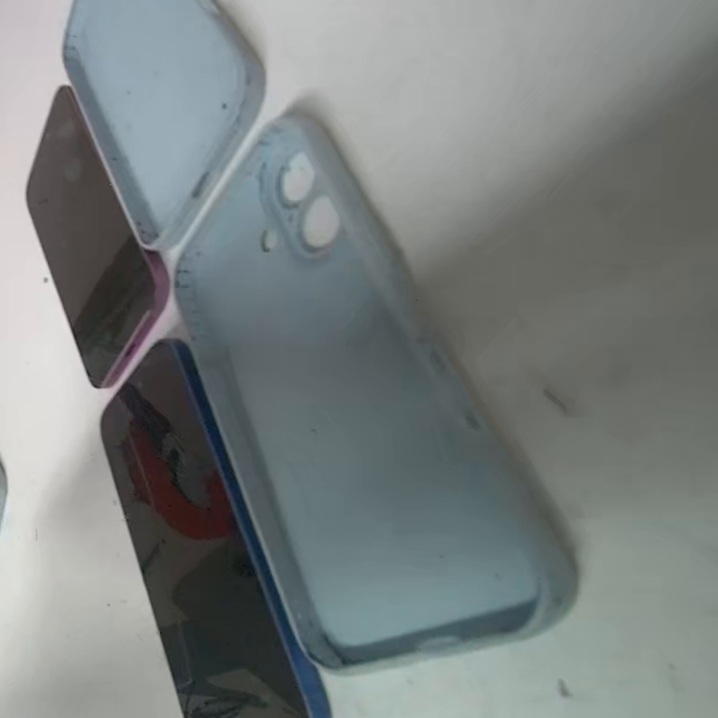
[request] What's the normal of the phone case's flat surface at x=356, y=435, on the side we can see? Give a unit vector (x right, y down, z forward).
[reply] [-0.62, -0.04, -0.78]
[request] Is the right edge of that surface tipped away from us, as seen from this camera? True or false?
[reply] false
